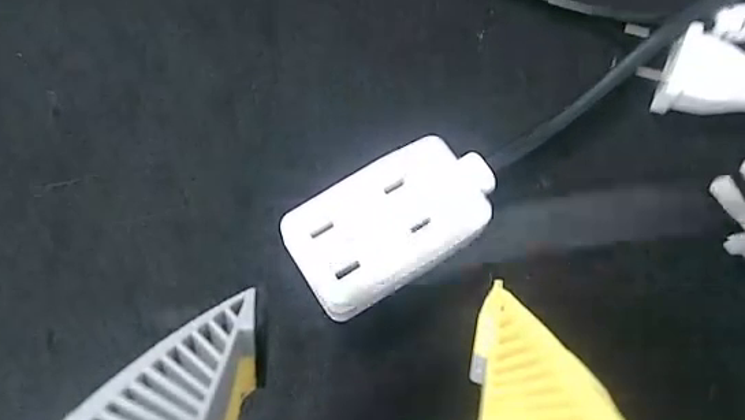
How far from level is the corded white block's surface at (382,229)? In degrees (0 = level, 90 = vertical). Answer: 1°
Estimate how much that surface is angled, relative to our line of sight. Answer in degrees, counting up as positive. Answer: 14
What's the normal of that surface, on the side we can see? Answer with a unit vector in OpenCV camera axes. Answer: (0.04, -0.28, -0.96)
